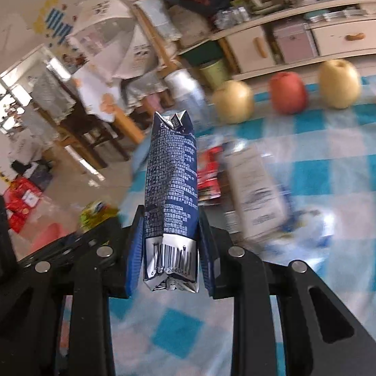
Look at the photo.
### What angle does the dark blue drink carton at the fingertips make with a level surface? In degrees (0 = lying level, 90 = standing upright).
12°

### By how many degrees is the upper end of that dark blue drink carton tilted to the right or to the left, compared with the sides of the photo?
0°

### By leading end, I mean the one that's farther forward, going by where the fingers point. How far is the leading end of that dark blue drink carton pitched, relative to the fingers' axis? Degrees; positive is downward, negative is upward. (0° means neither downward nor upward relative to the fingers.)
-39

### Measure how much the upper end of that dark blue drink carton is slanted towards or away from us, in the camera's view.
31° away

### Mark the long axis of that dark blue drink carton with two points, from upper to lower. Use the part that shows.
(171, 110) and (172, 293)

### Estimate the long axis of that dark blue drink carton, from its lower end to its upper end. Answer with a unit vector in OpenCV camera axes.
x=-0.05, y=-0.88, z=0.48

